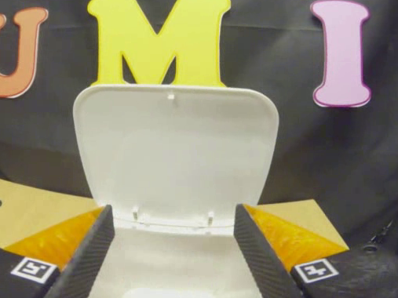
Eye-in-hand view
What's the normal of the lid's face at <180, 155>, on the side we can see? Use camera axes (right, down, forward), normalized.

x=-0.03, y=0.53, z=-0.85

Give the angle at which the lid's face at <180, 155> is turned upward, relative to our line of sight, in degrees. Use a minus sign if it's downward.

-34

